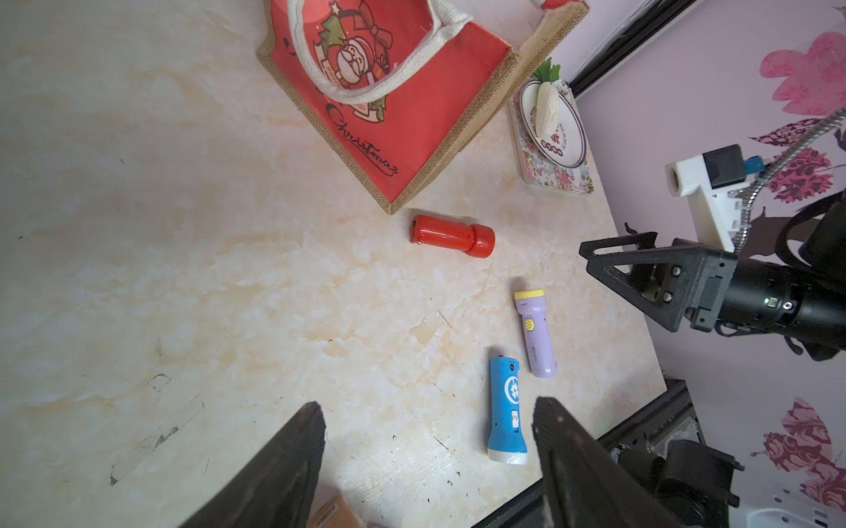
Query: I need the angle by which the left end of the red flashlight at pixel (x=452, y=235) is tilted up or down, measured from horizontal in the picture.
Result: Up by 14 degrees.
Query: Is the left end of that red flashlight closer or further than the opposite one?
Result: Closer.
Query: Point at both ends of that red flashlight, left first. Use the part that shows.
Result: (x=411, y=225) and (x=494, y=246)
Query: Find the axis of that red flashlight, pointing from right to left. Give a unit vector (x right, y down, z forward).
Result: (-0.90, -0.17, -0.39)
